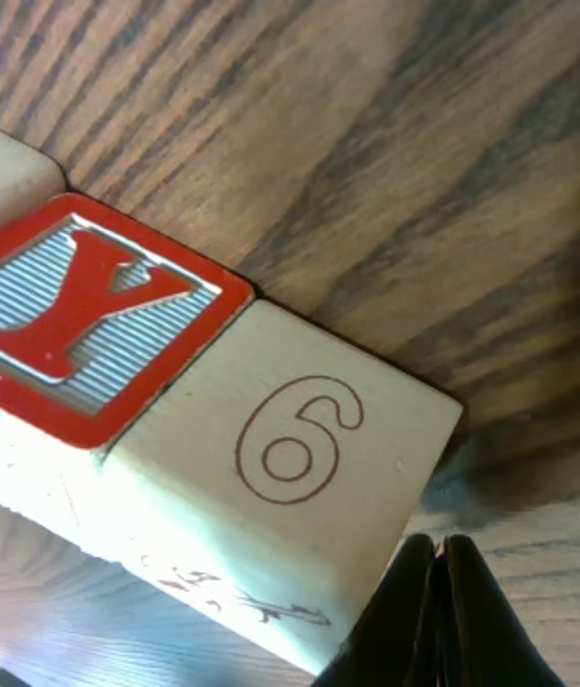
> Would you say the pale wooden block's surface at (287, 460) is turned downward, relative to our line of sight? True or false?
False.
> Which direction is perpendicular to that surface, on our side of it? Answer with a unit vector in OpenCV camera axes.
[0.06, -0.58, -0.81]
